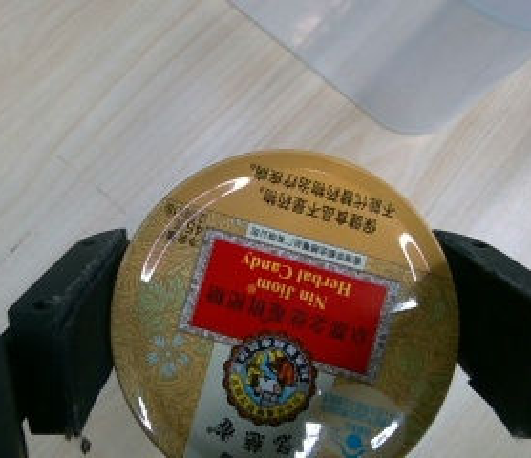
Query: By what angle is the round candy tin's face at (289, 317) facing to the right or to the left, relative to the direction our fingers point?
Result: 1° left
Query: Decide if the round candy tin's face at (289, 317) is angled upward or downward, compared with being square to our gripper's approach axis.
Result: Up
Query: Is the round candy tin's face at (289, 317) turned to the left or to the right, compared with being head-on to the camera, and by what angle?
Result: 6° right
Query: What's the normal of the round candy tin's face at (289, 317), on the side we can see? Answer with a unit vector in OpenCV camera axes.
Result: x=0.05, y=-0.10, z=-0.99
